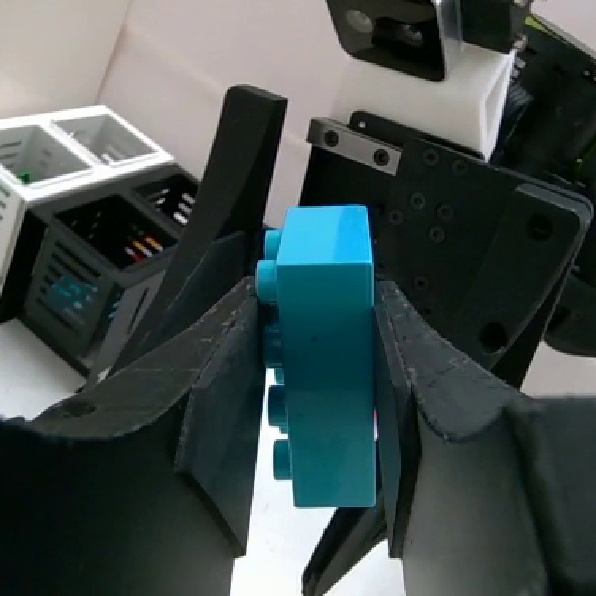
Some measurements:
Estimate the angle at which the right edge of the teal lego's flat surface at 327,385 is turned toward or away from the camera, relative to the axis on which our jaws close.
0°
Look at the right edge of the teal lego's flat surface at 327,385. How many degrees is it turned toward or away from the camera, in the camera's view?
2° toward
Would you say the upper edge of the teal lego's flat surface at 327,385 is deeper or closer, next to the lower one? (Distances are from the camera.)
Closer
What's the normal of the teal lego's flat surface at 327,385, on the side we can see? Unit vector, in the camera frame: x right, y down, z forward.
[-0.07, 0.42, -0.90]
